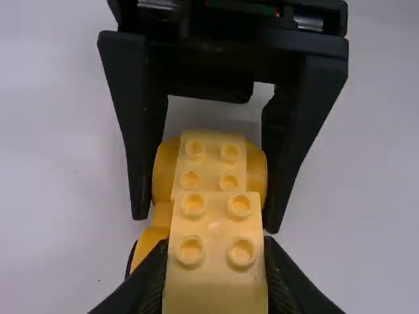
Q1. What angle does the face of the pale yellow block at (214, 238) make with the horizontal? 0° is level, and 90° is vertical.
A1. 6 degrees.

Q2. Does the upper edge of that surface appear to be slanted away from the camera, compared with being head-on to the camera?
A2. Yes.

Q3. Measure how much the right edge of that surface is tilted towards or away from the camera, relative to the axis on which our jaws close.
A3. Away from the camera by 1 degree.

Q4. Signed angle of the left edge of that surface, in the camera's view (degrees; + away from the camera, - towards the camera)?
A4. -1

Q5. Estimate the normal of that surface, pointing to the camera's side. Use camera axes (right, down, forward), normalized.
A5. [0.00, -0.60, -0.80]

